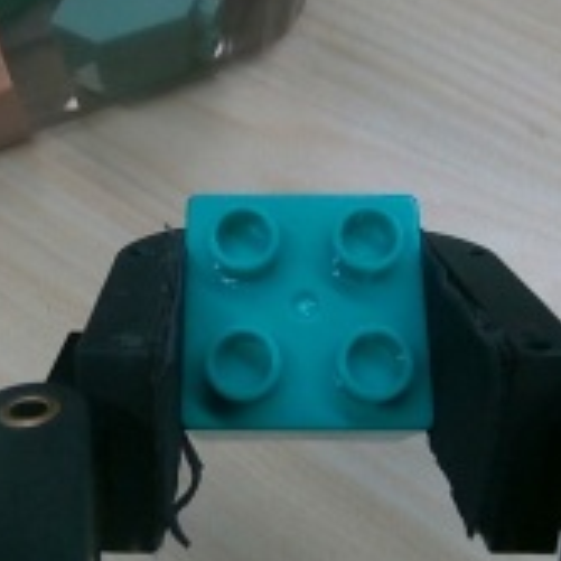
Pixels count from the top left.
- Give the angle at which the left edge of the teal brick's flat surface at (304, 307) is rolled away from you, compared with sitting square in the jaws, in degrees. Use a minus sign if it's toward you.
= 2
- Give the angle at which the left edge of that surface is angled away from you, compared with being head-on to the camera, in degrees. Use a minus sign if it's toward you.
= -3
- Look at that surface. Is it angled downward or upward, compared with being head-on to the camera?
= up
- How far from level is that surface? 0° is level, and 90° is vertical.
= 4 degrees
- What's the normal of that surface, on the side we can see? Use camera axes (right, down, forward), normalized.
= [0.02, -0.32, -0.95]
